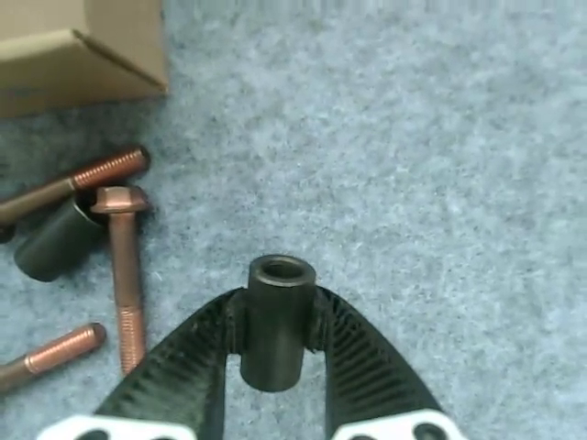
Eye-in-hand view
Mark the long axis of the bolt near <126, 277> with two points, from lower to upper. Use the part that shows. <135, 372> and <117, 187>
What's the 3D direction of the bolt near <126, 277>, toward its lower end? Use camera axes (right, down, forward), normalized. (0.03, 0.99, 0.16)
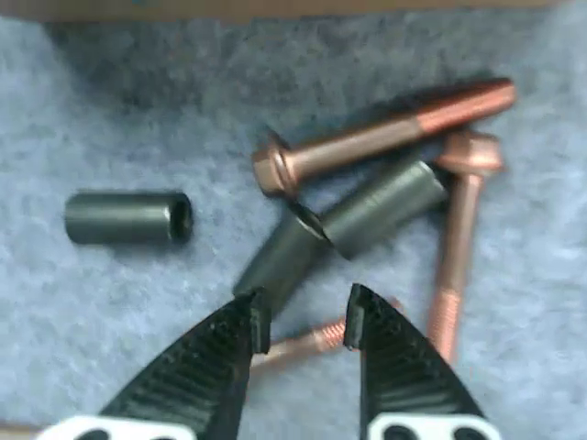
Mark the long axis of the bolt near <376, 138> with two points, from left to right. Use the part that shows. <256, 178> and <515, 90>
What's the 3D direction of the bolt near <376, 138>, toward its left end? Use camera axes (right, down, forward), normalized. (-0.94, 0.31, 0.12)
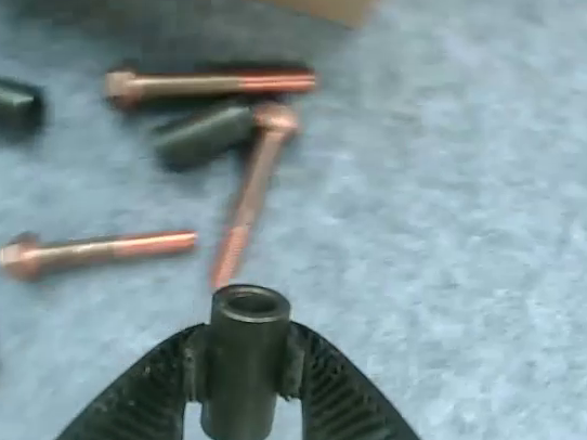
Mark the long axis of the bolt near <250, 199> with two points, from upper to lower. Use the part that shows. <283, 104> and <218, 291>
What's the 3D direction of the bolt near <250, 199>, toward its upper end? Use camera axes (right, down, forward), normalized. (0.34, -0.91, -0.23)
